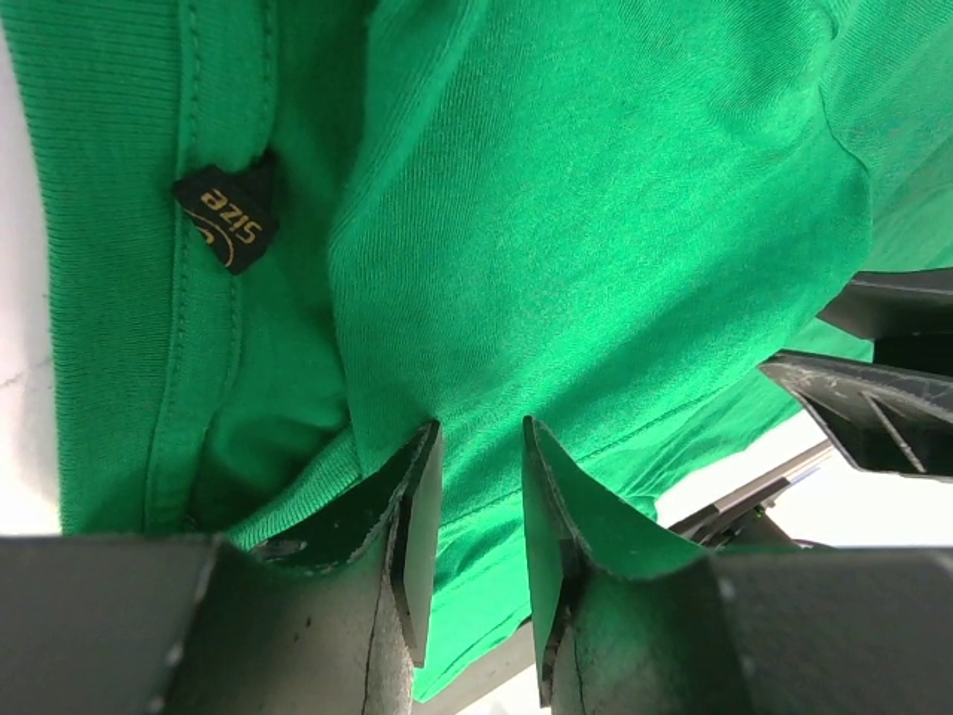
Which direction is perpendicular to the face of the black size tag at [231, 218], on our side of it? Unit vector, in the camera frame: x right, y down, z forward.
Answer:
[0.56, 0.65, -0.51]
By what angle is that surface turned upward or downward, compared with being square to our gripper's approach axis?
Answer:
Down by 3°.
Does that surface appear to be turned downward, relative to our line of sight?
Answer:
Yes.
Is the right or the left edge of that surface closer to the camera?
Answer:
Left.
